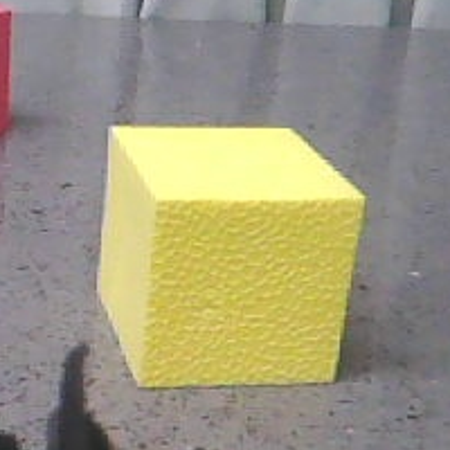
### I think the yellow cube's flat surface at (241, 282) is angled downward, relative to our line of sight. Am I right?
yes

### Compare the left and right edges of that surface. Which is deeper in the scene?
the right edge

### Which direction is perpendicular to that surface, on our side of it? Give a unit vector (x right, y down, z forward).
x=0.28, y=0.41, z=-0.87

